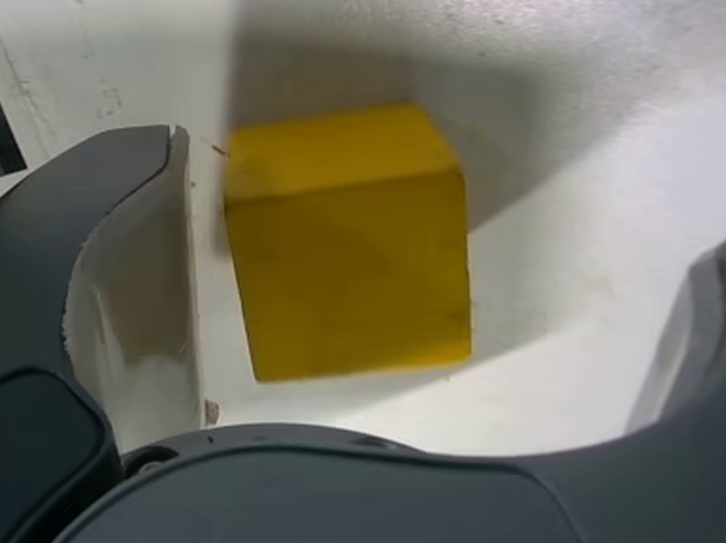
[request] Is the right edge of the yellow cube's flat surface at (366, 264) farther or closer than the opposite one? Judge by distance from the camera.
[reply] Farther
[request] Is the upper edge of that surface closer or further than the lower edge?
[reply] Closer
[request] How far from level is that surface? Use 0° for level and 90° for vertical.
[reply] 7 degrees
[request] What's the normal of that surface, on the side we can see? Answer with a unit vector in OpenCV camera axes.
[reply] x=0.17, y=0.38, z=-0.91
